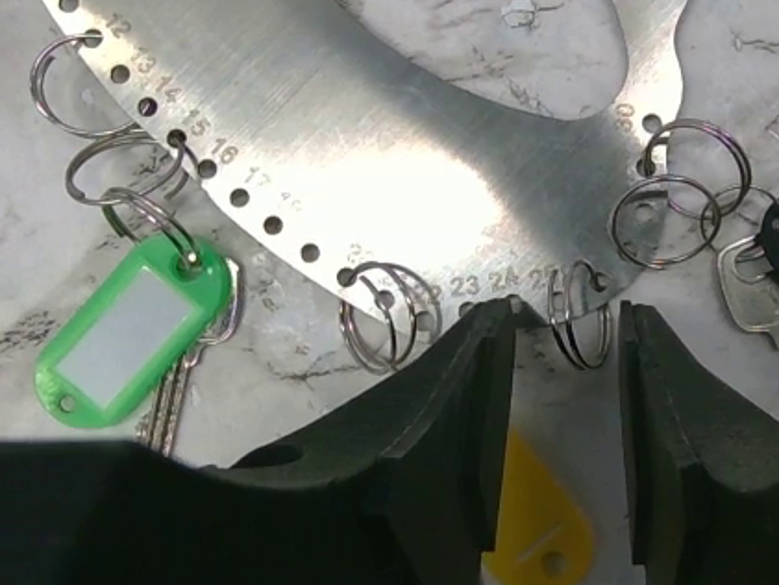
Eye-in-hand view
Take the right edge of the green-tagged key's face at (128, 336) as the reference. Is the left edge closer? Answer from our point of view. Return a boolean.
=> false
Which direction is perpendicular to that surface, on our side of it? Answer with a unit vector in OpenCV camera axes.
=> [-0.28, 0.06, -0.96]
